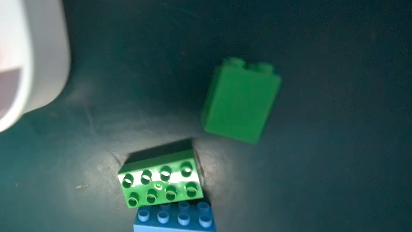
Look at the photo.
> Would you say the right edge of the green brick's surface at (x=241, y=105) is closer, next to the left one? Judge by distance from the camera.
No.
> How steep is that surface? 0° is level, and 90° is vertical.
2°.
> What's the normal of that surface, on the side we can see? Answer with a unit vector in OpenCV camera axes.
[0.14, 0.18, -0.97]
